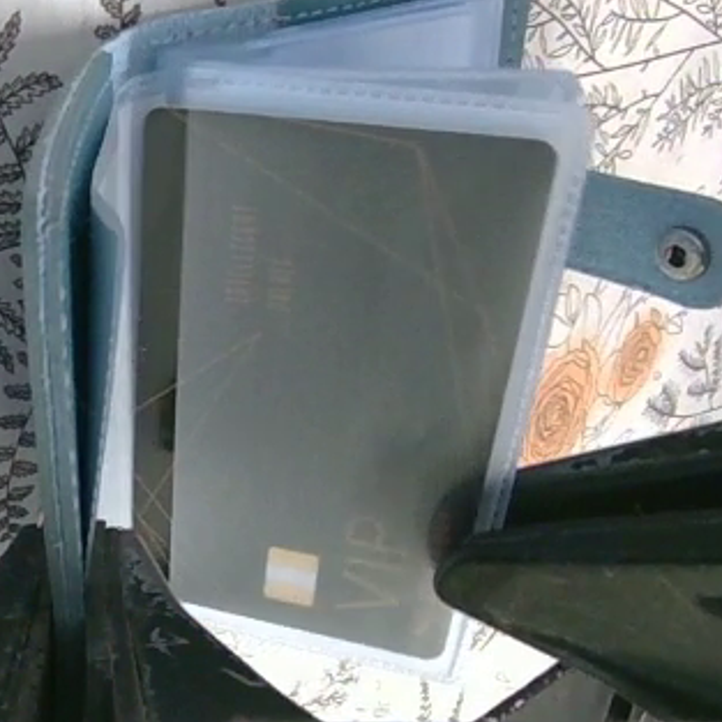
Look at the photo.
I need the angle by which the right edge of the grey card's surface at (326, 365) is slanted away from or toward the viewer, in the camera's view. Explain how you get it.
Normal (right, down, forward): [-0.04, 0.45, -0.89]
Result: 4° toward
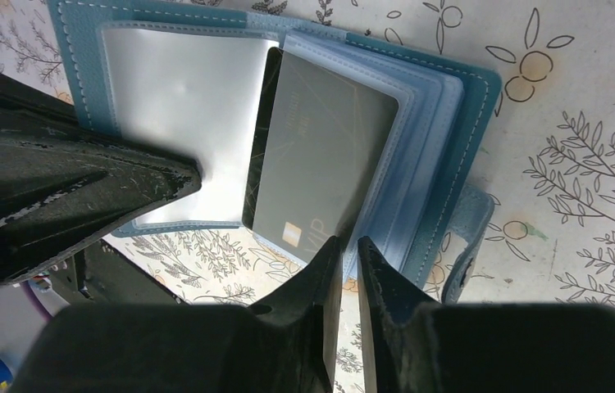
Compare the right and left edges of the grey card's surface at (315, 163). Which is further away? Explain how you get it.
Normal (right, down, forward): [-0.49, 0.38, -0.79]
Result: left
